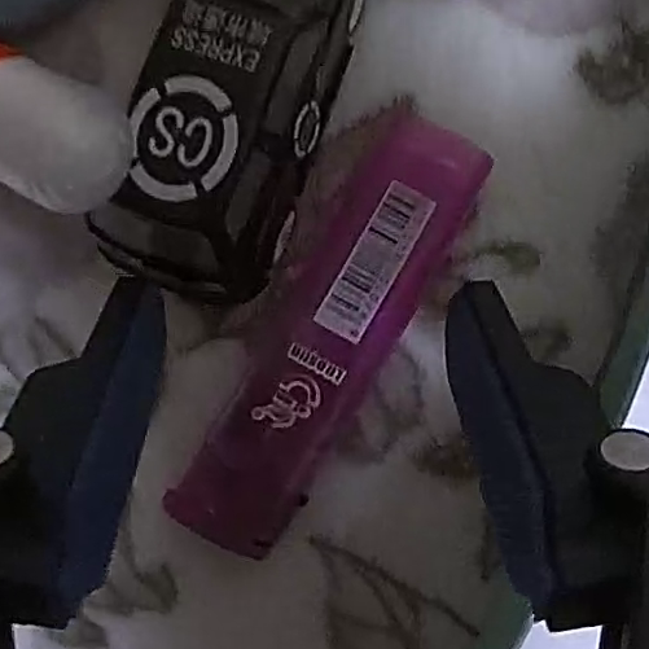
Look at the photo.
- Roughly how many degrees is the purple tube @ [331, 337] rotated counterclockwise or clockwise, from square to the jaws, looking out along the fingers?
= clockwise by 32°
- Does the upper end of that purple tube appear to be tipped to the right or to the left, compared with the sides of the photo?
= to the right
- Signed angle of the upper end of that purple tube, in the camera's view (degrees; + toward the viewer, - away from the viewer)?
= 4
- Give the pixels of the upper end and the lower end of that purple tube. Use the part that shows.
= [444, 127] and [212, 541]
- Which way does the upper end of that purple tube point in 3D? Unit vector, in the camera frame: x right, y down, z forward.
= x=0.48, y=-0.88, z=-0.05
